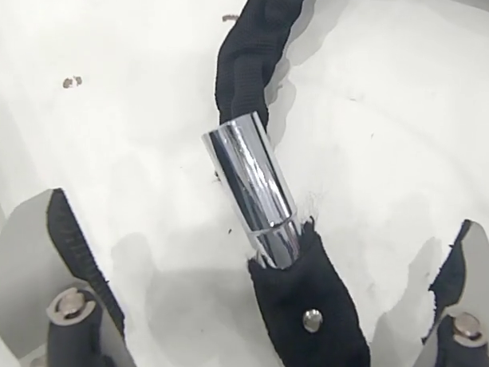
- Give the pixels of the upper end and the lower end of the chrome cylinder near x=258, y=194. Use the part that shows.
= x=231, y=119 and x=285, y=268
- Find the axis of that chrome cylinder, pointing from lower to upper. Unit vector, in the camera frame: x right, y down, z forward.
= (-0.35, -0.93, -0.08)
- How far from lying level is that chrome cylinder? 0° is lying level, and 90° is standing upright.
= 25°.
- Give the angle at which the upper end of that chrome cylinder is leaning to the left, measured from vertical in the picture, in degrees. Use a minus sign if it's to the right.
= 20
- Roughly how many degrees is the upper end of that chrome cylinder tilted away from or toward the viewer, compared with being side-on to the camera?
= 7° toward the viewer.
